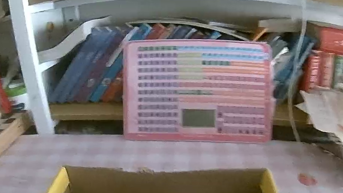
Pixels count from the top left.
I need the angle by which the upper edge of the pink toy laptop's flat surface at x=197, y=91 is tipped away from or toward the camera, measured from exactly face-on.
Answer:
5° away.
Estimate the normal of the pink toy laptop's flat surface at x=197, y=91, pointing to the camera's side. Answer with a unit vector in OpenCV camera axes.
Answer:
x=-0.07, y=-0.07, z=-0.99
